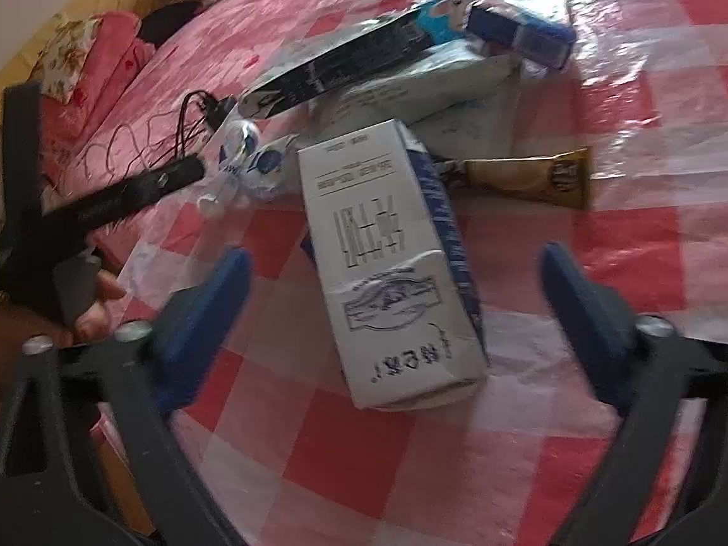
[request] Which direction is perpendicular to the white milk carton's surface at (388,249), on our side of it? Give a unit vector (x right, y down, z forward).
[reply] (-0.27, -0.30, -0.91)
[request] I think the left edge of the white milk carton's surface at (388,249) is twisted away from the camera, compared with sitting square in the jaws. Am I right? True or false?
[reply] True
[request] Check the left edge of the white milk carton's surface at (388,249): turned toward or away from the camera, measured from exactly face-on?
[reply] Away from the camera
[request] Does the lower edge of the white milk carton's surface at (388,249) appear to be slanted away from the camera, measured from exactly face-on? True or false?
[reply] False
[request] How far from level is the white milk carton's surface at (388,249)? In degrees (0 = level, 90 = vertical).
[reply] 15 degrees
